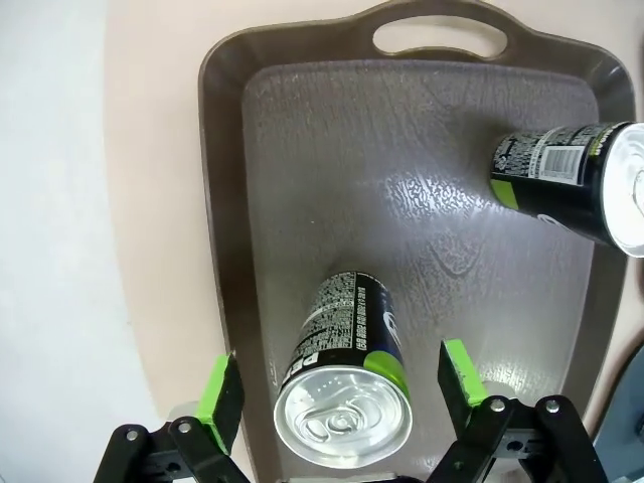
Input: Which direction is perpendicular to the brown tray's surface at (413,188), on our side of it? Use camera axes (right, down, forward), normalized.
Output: [-0.07, 0.24, -0.97]
